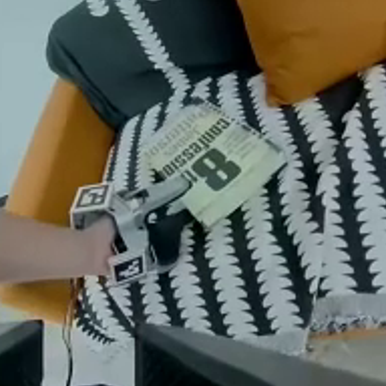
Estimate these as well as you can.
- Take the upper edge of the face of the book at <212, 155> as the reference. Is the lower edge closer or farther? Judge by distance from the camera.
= Closer
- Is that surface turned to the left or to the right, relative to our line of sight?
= Left
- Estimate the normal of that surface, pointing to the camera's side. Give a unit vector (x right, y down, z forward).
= (-0.42, -0.51, -0.75)
